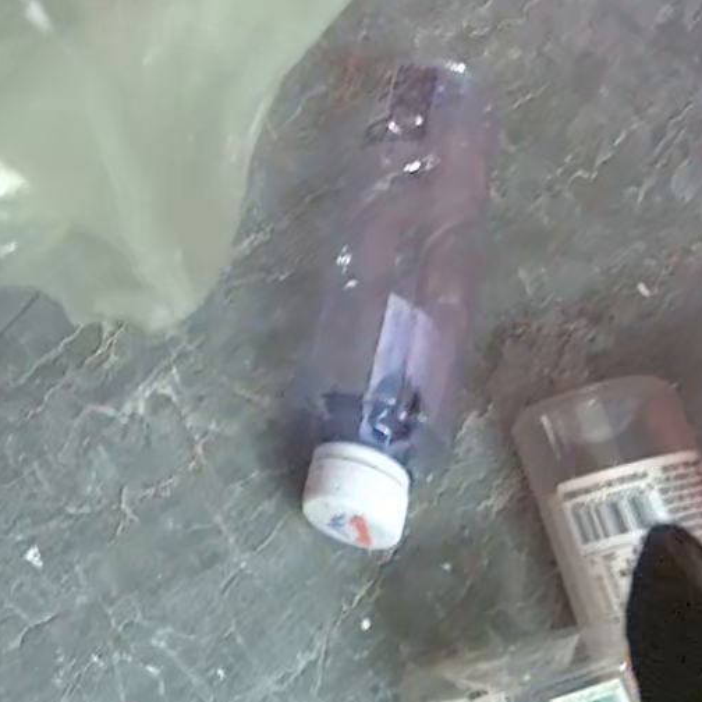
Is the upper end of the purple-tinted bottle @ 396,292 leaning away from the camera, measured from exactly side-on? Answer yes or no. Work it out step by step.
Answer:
Ends: upper 445,62; lower 344,541
Axis, lower to upper (right, down, forward): x=0.25, y=-0.88, z=0.40
Result: yes
